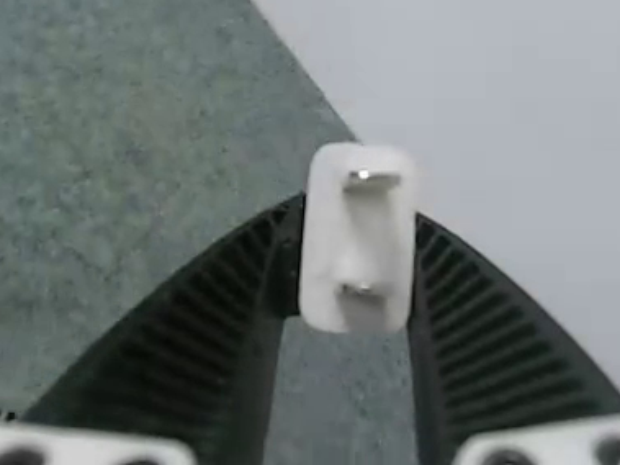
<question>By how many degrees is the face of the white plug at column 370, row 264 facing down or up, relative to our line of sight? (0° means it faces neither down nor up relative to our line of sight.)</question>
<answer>21° up</answer>
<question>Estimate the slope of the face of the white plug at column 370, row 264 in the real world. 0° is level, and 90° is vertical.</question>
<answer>24°</answer>
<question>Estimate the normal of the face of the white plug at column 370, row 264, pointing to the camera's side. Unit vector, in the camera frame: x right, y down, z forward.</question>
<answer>(0.05, -0.39, -0.92)</answer>
